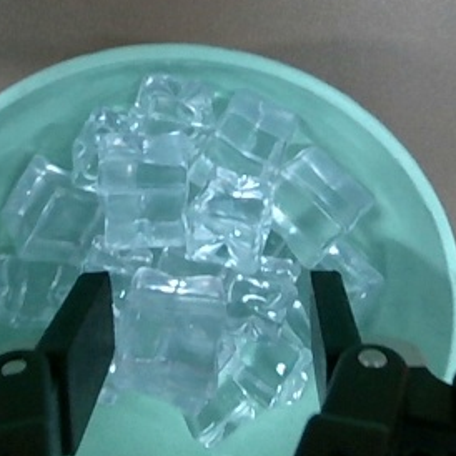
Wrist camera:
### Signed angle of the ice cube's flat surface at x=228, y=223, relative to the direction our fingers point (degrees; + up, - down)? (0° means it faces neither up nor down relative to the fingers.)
-1

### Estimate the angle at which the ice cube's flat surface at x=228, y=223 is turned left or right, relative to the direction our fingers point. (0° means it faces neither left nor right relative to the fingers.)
right by 4 degrees

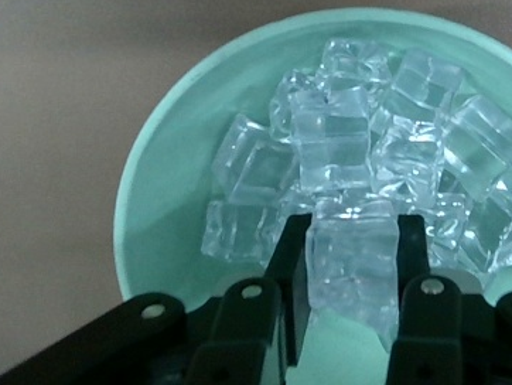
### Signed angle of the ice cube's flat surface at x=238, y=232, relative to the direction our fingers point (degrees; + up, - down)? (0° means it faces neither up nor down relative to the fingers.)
-7

